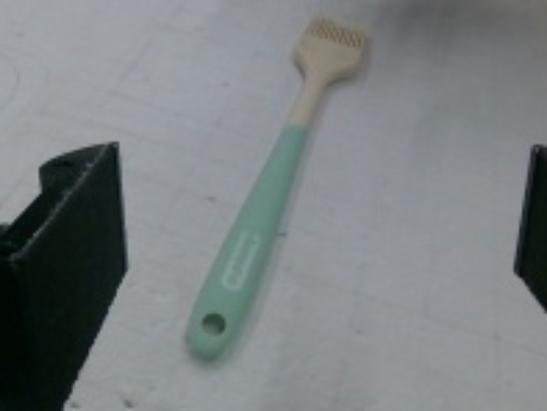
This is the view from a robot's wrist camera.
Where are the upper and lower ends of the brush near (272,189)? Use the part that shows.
(340,22) and (202,359)
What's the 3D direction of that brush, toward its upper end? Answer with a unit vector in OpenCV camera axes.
(0.28, -0.70, 0.66)
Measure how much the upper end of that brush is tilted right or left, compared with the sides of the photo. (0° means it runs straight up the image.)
right by 22 deg
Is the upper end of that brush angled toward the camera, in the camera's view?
nope
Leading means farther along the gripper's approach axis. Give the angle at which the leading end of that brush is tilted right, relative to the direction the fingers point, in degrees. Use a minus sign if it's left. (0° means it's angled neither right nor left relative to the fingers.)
18
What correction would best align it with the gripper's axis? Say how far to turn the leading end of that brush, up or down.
turn it down by 24 deg
